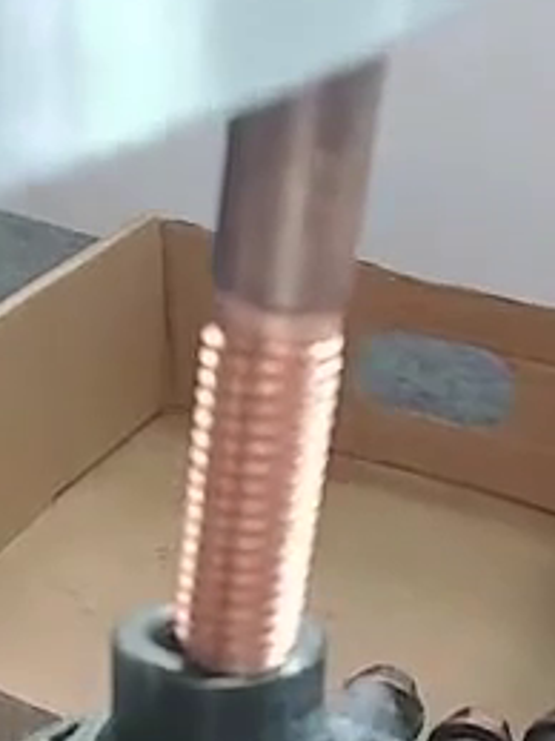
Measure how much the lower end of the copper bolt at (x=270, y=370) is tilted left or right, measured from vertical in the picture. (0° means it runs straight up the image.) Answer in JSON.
{"direction": "left", "degrees": 7}
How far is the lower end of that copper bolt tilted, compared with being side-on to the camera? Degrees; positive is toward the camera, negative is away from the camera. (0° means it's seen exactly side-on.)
-26
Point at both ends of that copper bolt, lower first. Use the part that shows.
(x=235, y=673) and (x=306, y=52)
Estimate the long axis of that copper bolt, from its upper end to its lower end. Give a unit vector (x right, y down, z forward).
(-0.11, 0.90, 0.42)
